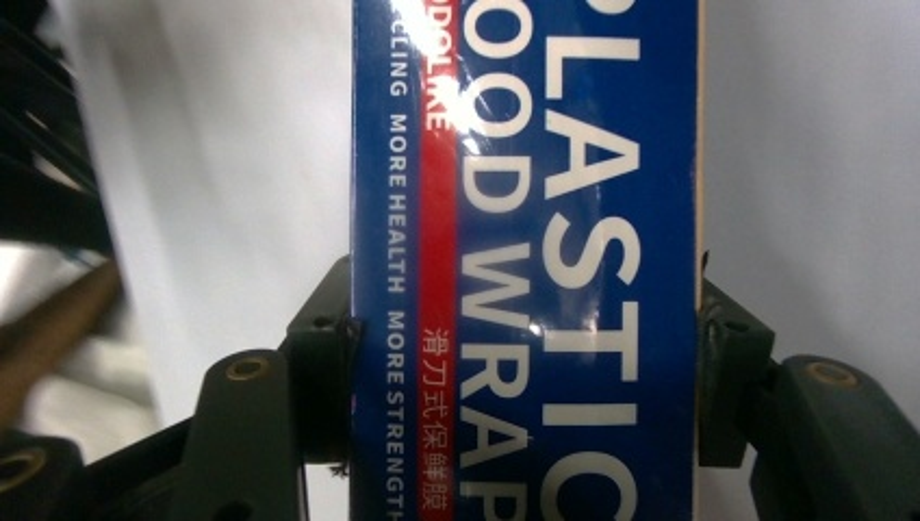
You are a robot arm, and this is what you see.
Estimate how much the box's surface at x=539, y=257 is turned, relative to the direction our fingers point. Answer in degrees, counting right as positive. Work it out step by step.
Normal (right, down, forward): x=-0.03, y=0.01, z=-1.00
Fingers: x=-0.01, y=-0.31, z=0.95
Result: -3
